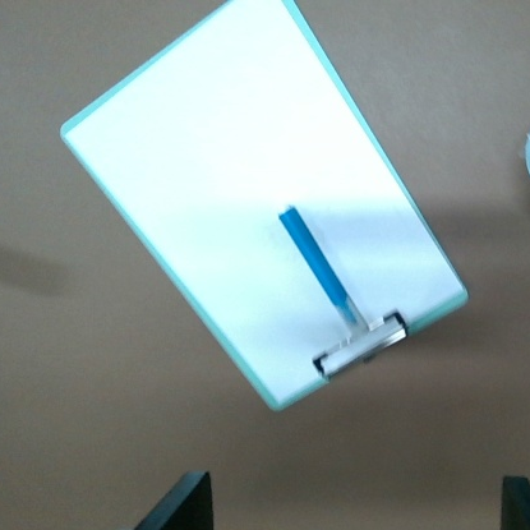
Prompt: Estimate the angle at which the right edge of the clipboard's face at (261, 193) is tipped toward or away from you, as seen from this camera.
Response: 14° toward me

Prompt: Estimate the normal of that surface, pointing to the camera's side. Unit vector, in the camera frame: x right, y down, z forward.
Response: x=-0.24, y=0.21, z=-0.95

